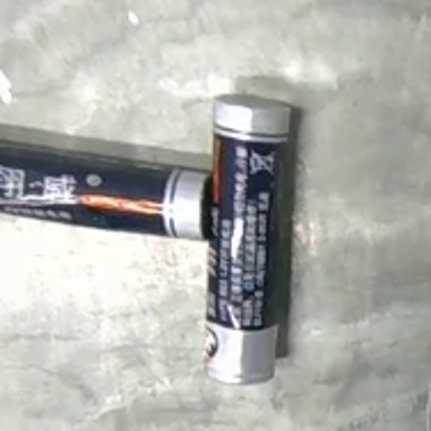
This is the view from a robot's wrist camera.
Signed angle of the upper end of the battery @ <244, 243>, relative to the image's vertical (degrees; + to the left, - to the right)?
-3

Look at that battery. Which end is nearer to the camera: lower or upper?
the upper end

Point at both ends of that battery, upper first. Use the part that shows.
<251, 97> and <238, 384>

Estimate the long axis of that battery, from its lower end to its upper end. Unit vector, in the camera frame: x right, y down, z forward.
[0.07, -0.96, -0.28]

